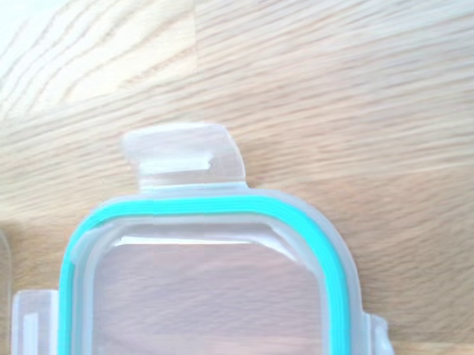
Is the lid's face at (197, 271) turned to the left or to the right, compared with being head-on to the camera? left
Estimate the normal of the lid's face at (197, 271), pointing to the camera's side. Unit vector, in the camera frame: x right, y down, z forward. (-0.50, -0.07, -0.86)
